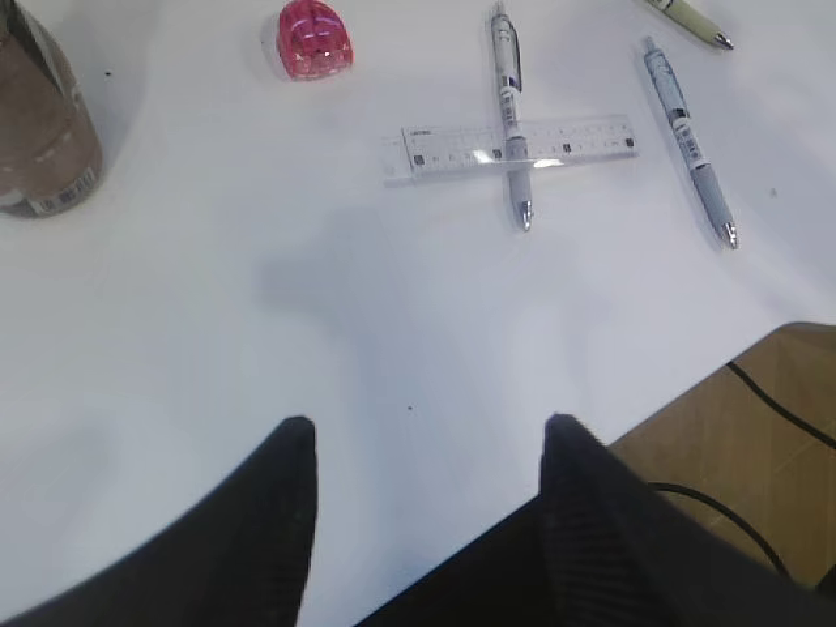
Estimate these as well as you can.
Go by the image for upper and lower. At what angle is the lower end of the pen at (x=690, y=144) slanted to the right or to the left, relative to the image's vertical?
22° to the right
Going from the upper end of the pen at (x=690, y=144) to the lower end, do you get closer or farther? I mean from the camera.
closer
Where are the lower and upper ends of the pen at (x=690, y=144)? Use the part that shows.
(x=733, y=249) and (x=647, y=37)
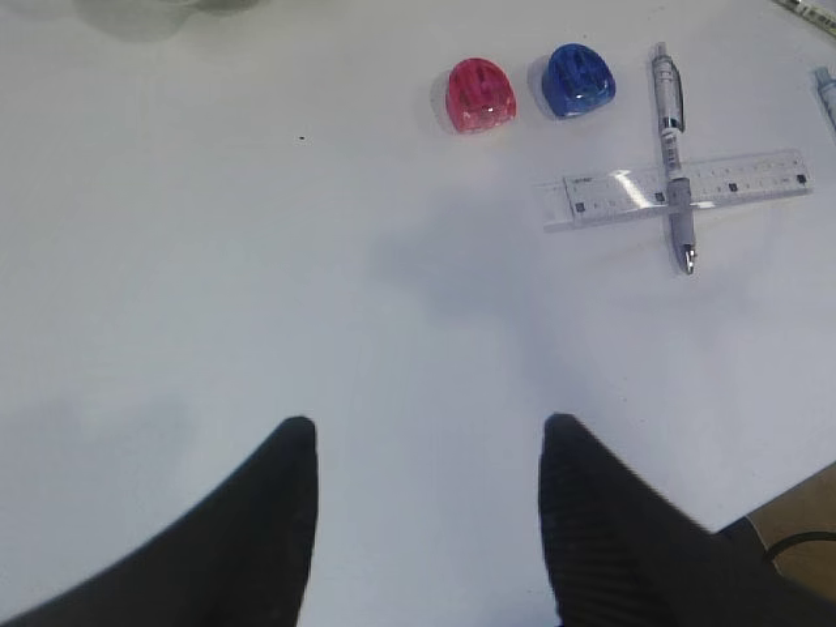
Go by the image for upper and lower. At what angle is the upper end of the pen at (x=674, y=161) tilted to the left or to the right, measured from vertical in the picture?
6° to the left
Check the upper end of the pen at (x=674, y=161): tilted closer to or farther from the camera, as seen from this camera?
farther from the camera
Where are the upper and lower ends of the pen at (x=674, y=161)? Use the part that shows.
(x=662, y=43) and (x=687, y=274)
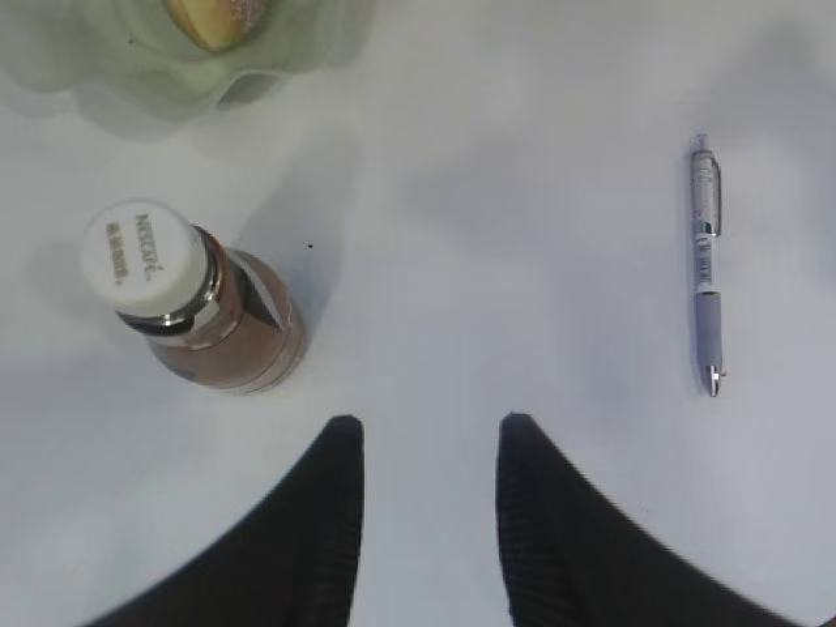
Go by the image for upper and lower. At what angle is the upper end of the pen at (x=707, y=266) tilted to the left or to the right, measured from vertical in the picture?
1° to the left
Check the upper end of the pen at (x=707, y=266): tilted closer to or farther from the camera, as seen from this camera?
farther from the camera
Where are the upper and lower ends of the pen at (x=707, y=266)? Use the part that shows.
(x=706, y=134) and (x=709, y=396)
